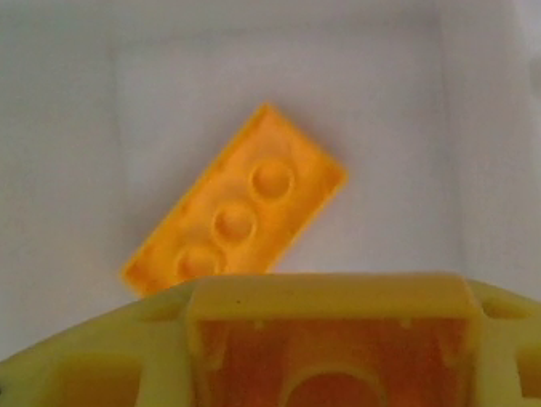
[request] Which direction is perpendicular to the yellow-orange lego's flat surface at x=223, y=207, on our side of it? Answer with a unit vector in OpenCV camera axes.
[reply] x=-0.06, y=0.06, z=-1.00
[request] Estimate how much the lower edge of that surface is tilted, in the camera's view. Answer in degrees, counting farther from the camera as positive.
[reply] 4
